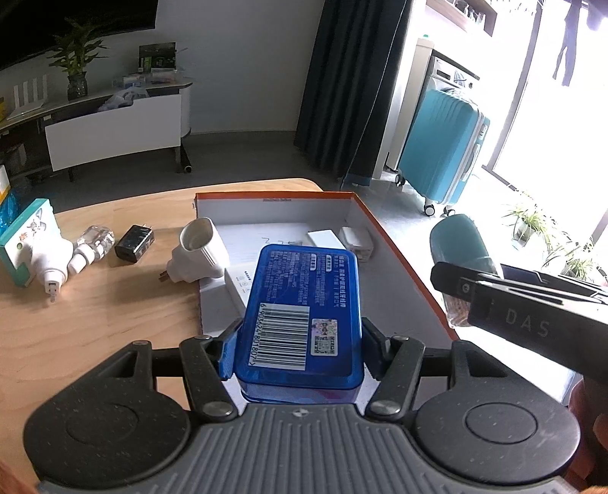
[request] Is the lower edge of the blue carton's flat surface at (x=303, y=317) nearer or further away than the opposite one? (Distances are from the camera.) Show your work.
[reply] Normal (right, down, forward): x=0.04, y=-0.73, z=-0.68
Result: nearer
